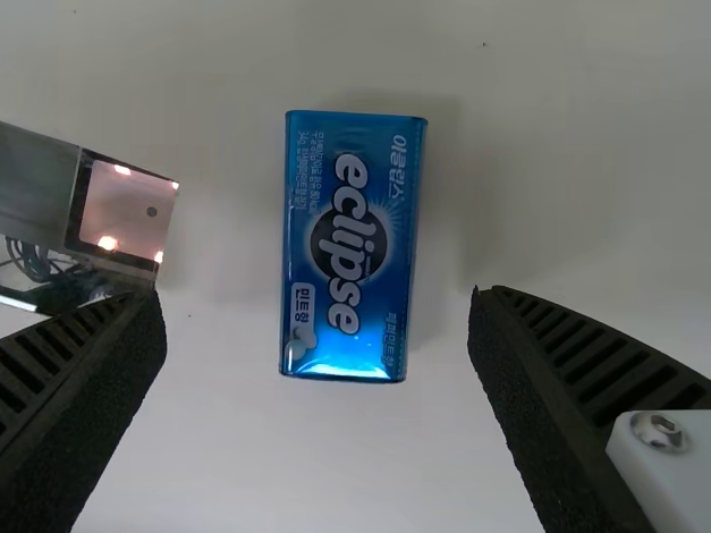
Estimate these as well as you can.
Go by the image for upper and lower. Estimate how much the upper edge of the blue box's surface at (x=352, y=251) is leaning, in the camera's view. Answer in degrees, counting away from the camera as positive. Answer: -8
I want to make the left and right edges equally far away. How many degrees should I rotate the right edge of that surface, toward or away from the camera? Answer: 0°.
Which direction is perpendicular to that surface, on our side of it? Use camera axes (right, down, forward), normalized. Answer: (0.01, 0.17, -0.99)
